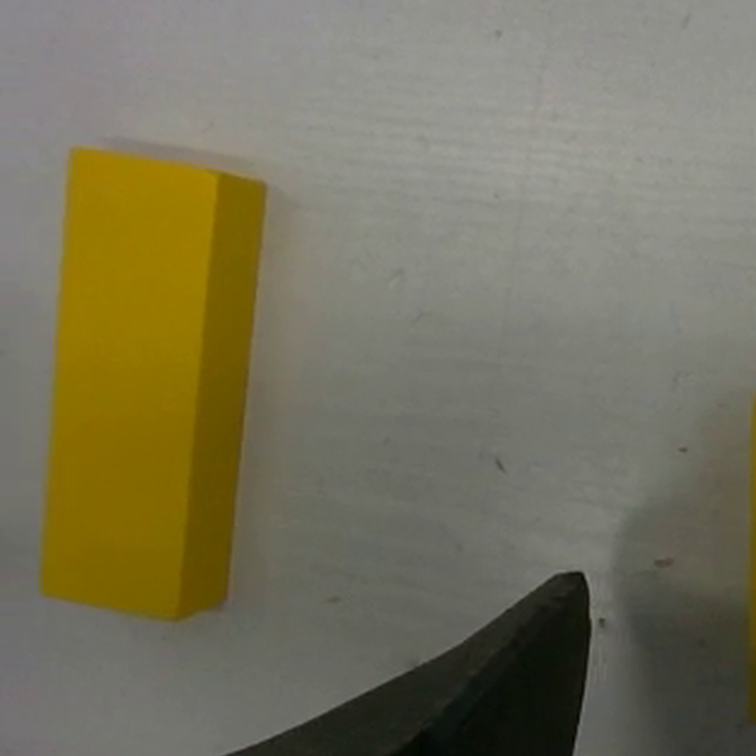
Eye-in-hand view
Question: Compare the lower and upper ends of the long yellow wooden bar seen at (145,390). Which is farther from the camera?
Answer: The lower end.

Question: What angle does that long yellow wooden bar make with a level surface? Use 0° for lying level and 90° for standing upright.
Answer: 1 deg.

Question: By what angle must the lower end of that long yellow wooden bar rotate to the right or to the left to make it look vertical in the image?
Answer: Turn it to the right by 6 deg.

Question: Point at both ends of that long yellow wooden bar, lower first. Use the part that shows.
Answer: (123,620) and (168,159)

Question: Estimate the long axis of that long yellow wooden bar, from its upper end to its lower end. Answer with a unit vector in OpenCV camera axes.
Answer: x=-0.14, y=0.98, z=0.15

